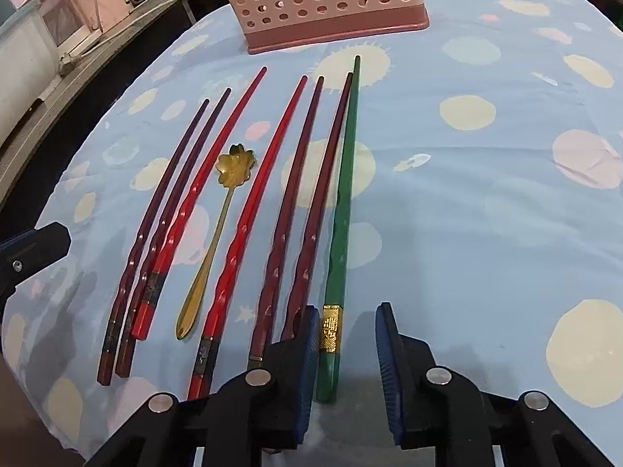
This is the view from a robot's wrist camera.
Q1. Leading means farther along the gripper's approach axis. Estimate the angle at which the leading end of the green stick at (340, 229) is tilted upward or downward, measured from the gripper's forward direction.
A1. 44 degrees upward

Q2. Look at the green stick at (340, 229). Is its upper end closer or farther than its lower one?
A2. farther

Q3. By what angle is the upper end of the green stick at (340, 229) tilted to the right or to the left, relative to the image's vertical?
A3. 5 degrees to the right

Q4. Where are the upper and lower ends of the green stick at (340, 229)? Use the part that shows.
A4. (358, 56) and (325, 403)

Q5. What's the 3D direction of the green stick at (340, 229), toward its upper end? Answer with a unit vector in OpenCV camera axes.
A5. [0.13, -0.85, 0.51]

